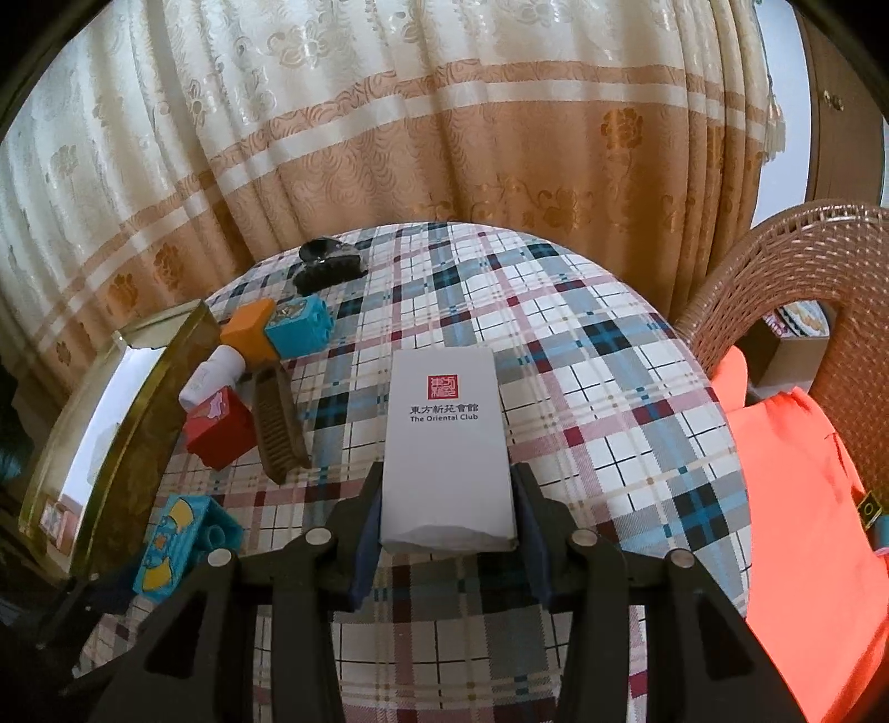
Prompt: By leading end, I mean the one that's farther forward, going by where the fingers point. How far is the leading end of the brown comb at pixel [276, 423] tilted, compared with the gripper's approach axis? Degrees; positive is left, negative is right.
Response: 31

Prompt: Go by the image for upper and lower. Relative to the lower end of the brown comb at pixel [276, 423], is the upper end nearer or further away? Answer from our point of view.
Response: Further away

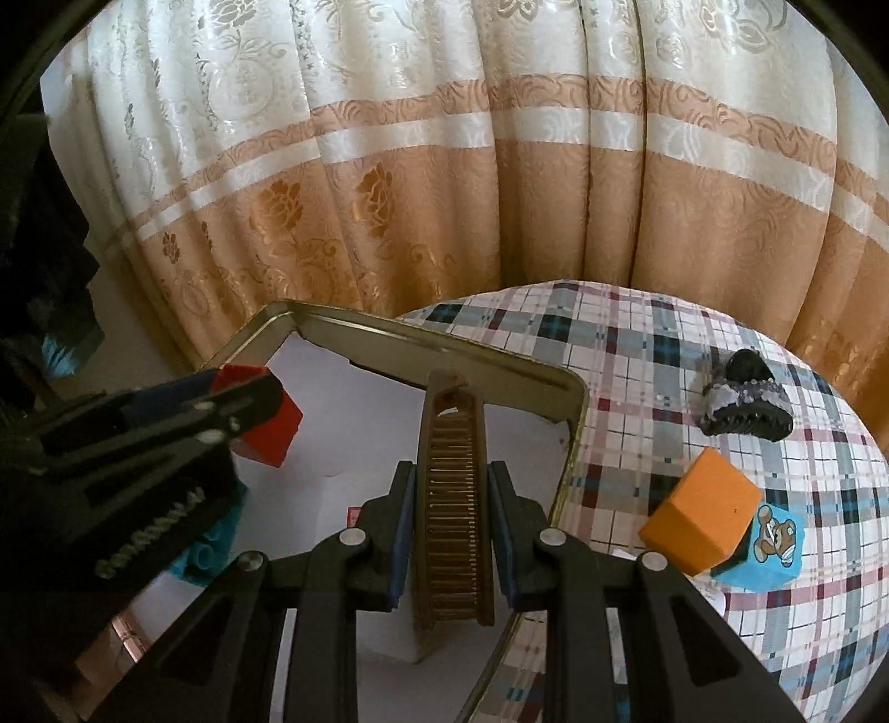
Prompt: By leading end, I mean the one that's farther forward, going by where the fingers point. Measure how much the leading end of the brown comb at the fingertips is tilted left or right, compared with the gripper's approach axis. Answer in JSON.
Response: {"direction": "right", "degrees": 1}

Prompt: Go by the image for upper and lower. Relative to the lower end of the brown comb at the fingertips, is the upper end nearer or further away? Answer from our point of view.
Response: Further away

